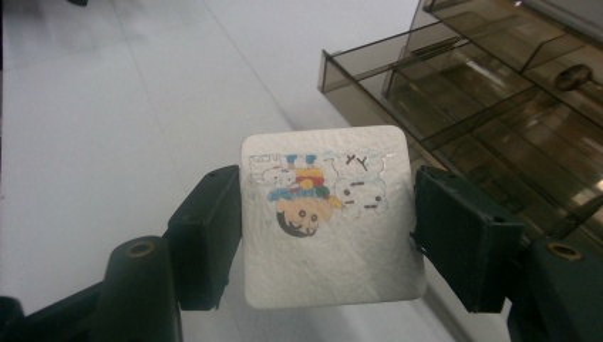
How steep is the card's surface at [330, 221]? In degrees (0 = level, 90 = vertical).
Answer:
27°.
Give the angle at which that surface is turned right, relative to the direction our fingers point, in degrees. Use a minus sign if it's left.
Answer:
0
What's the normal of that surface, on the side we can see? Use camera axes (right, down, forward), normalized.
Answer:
x=0.01, y=-0.15, z=-0.99
